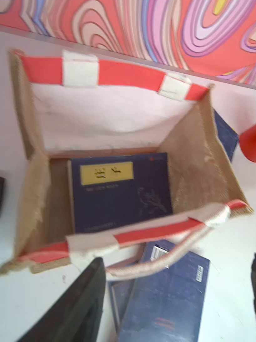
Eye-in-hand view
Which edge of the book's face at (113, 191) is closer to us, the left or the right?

left

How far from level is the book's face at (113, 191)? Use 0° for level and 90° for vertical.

10 deg

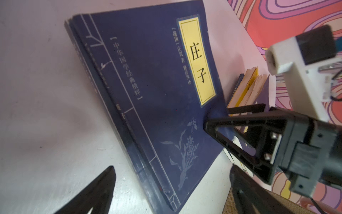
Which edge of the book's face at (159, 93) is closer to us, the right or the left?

left

